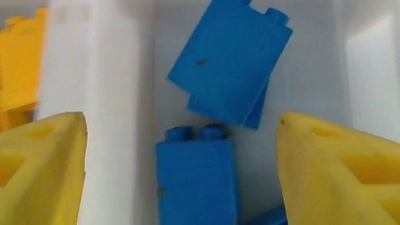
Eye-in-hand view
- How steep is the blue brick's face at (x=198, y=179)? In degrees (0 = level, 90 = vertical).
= 1°.
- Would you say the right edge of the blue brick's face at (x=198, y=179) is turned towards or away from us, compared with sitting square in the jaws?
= Towards.
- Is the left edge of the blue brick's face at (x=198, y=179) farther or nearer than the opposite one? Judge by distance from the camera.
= Farther.
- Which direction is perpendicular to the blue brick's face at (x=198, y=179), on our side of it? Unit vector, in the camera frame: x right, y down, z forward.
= [-0.14, 0.01, -0.99]
